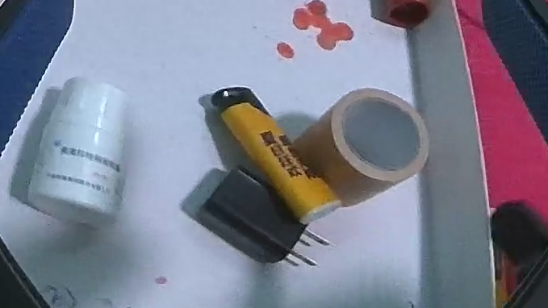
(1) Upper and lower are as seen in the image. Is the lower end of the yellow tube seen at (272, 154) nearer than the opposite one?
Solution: Yes.
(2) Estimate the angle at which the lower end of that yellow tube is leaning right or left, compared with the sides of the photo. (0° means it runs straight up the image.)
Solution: 37° right.
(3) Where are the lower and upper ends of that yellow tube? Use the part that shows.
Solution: (322, 218) and (224, 87)
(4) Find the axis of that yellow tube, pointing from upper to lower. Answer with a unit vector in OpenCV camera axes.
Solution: [0.52, 0.77, -0.37]
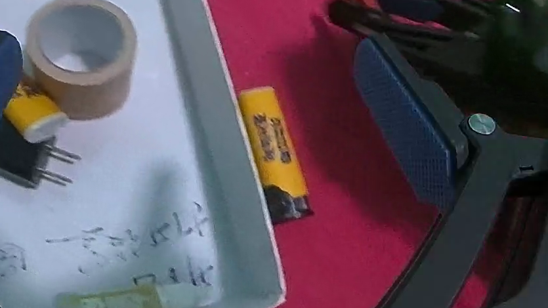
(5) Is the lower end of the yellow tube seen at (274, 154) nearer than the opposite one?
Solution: Yes.
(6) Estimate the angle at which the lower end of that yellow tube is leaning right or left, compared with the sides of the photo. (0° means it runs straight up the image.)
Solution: 16° right.
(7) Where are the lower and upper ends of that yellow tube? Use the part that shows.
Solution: (293, 220) and (254, 87)
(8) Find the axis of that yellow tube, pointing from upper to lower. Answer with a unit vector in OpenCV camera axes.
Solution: [0.28, 0.94, -0.19]
